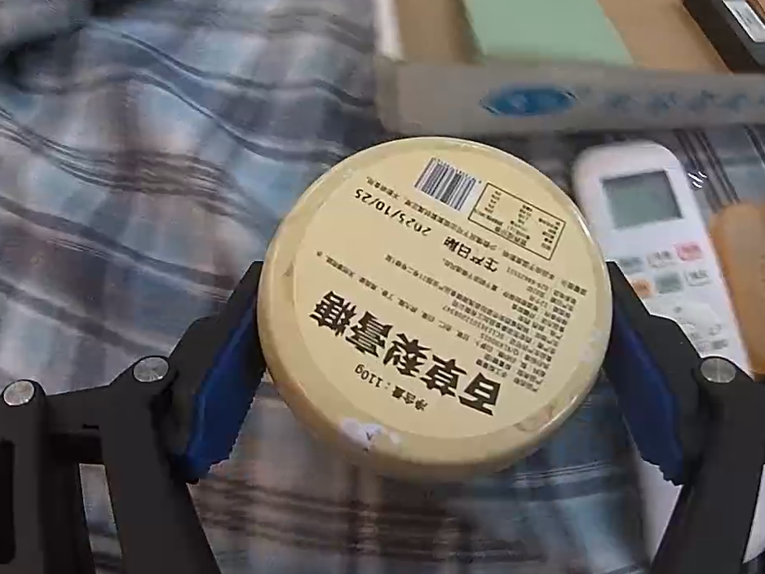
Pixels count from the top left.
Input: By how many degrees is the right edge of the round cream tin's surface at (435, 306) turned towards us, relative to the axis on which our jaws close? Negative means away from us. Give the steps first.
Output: Normal (right, down, forward): [0.03, -0.31, -0.95]
Line between the fingertips: [1.00, 0.02, -0.09]
Result: -6
